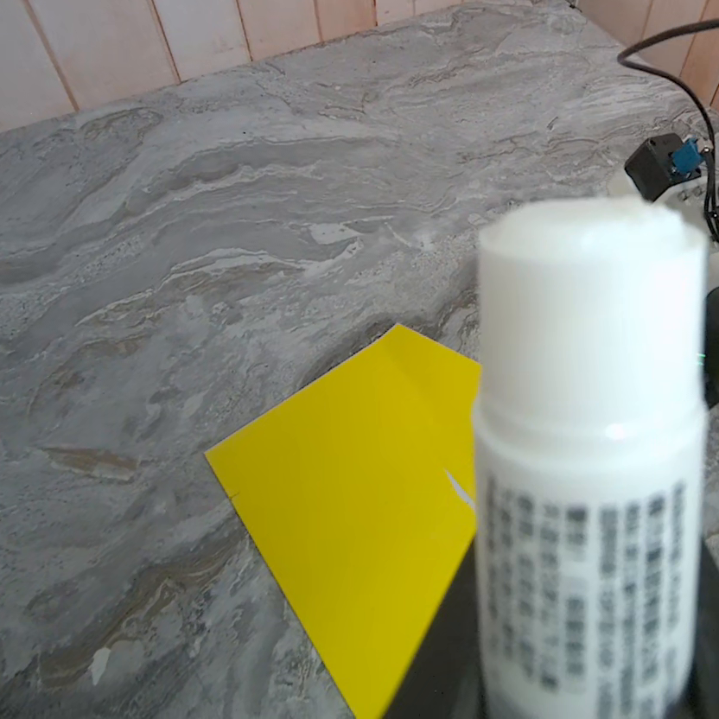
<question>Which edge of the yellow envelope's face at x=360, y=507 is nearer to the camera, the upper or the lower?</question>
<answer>Lower.</answer>
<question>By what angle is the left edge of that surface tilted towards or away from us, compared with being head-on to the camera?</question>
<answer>Away by 6°.</answer>
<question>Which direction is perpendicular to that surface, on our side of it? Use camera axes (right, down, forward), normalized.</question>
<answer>(-0.10, -0.51, -0.85)</answer>
